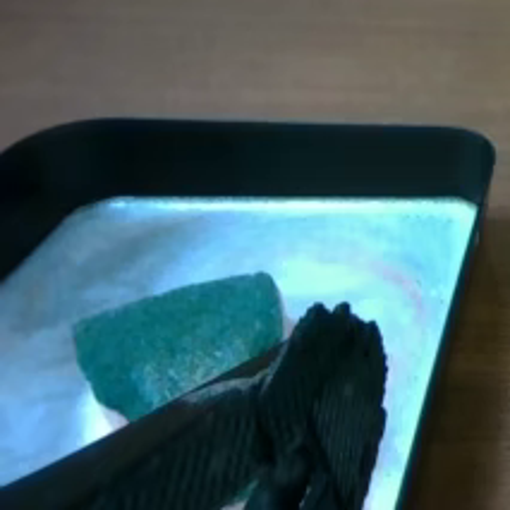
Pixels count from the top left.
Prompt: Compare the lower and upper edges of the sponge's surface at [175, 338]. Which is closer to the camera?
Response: The lower edge

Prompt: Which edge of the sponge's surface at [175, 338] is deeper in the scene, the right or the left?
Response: The left edge

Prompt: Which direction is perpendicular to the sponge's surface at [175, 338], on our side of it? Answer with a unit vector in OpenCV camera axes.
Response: [-0.21, -0.75, -0.63]

